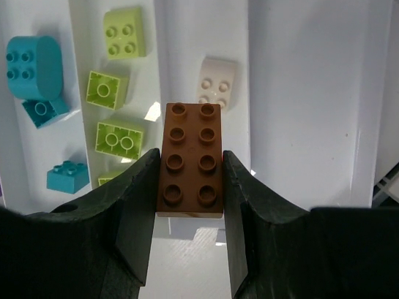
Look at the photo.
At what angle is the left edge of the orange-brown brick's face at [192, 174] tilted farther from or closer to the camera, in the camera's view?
1° farther
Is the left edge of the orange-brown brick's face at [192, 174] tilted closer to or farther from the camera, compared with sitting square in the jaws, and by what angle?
1° closer
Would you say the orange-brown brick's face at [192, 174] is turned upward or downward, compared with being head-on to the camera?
up
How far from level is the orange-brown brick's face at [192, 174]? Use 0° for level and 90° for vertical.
46°
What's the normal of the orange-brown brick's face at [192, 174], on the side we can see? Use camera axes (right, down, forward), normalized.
(0.00, -0.46, -0.89)
